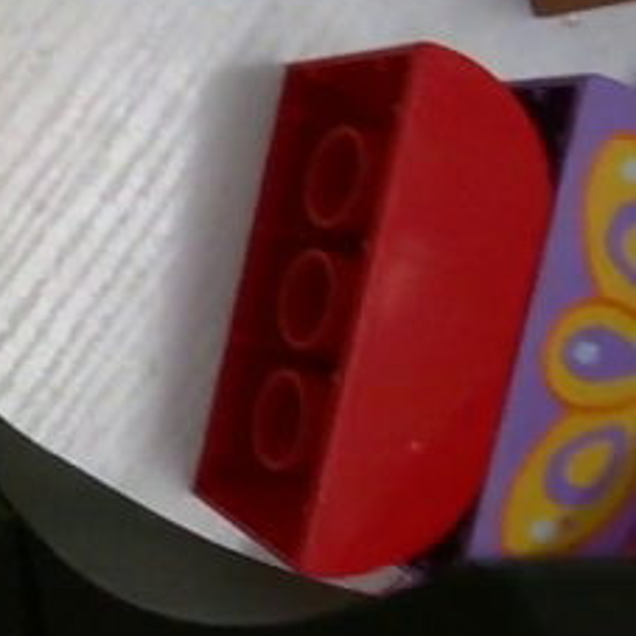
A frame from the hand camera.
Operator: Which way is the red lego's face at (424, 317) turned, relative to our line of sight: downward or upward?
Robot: down
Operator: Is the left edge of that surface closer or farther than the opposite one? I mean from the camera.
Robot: closer
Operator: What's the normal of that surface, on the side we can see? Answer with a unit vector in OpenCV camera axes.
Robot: x=0.43, y=0.13, z=-0.89
